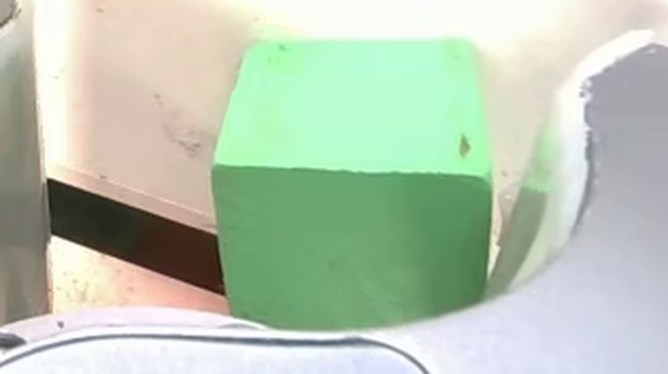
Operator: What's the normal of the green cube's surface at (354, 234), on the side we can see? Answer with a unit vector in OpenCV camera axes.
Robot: x=-0.06, y=0.54, z=-0.84
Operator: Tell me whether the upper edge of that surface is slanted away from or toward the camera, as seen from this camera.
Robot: Toward the camera.
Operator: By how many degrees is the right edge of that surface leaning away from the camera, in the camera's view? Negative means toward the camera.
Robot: -3
